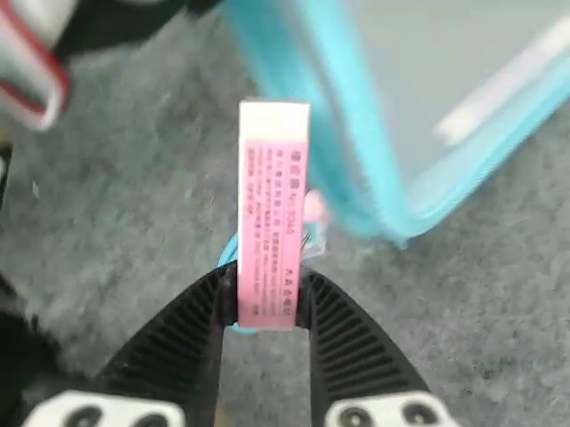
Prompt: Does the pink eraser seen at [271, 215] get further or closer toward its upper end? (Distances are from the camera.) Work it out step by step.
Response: Ends: upper [275, 101]; lower [266, 328]
Axis, lower to upper (right, down, forward): x=0.05, y=-0.93, z=-0.38
Result: Closer

